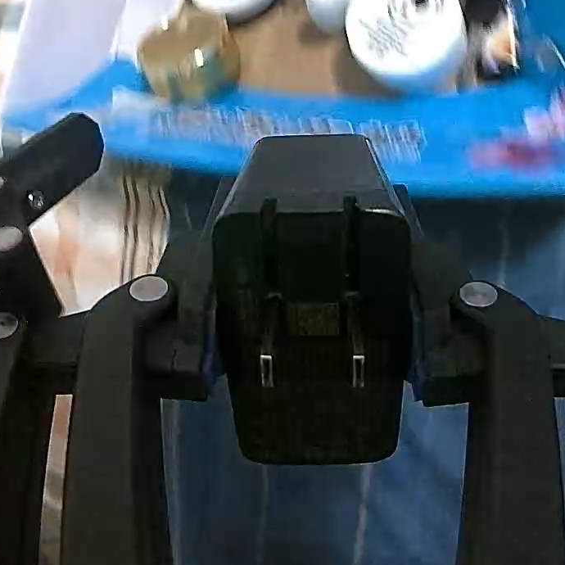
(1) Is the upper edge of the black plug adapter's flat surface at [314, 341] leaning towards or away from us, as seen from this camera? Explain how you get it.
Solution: Normal (right, down, forward): x=-0.10, y=0.38, z=-0.92
Result: towards us
